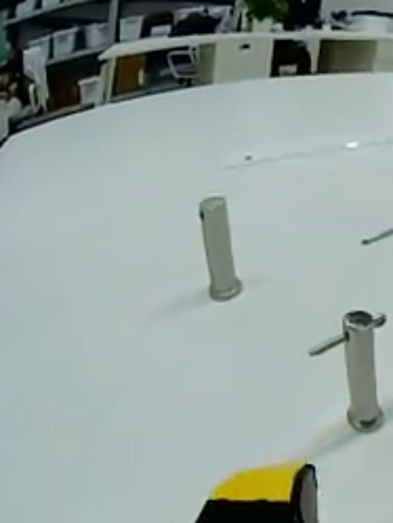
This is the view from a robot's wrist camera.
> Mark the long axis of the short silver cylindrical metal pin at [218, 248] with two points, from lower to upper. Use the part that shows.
[227, 299] and [212, 196]
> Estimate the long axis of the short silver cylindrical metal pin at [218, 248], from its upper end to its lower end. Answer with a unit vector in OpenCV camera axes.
x=0.19, y=0.86, z=0.47
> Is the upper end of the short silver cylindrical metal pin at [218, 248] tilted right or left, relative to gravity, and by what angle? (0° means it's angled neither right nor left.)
Left by 1°
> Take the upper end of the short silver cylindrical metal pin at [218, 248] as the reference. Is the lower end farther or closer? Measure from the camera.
Farther
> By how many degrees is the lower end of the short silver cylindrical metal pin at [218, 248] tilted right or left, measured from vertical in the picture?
Right by 8°
